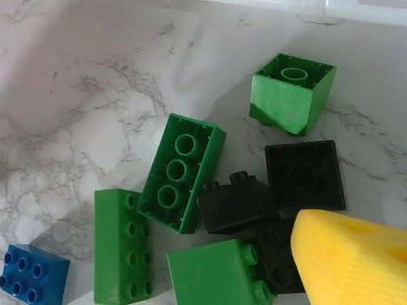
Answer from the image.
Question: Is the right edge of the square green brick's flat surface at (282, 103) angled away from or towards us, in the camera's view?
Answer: towards us

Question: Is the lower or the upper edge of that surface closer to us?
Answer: the upper edge

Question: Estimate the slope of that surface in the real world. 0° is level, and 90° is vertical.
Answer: 46 degrees

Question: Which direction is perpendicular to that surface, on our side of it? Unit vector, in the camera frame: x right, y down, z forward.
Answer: x=-0.56, y=0.54, z=-0.63

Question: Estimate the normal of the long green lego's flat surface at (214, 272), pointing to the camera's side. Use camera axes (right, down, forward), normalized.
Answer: x=-0.37, y=-0.16, z=-0.92

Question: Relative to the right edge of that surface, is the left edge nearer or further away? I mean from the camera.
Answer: further away

